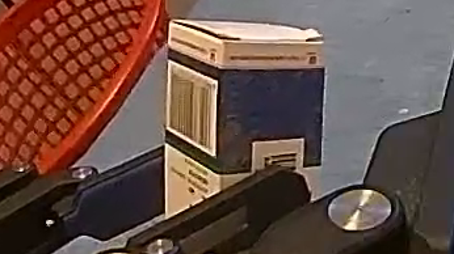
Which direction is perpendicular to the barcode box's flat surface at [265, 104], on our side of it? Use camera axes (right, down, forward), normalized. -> x=0.36, y=0.29, z=-0.89
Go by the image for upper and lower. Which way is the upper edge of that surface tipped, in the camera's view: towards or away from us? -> Towards us.
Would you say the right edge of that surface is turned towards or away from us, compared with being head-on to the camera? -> Away from us.
